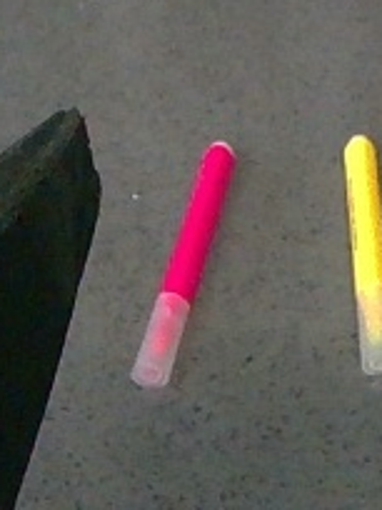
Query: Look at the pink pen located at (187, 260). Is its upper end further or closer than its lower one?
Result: further
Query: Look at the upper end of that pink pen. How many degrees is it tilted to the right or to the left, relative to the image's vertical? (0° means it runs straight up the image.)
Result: right by 18 deg
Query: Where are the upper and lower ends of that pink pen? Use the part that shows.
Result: (225, 143) and (146, 387)
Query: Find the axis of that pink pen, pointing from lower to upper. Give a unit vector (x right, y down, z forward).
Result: x=0.23, y=-0.75, z=0.62
